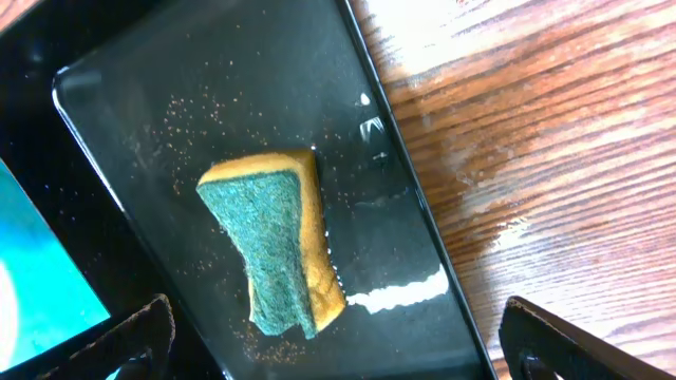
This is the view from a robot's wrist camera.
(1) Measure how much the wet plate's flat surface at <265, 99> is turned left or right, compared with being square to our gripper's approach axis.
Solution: left by 12 degrees
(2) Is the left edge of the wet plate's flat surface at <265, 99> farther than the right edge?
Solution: yep
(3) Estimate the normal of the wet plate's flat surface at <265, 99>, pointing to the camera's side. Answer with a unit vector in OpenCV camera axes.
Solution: (-0.21, 0.34, -0.92)
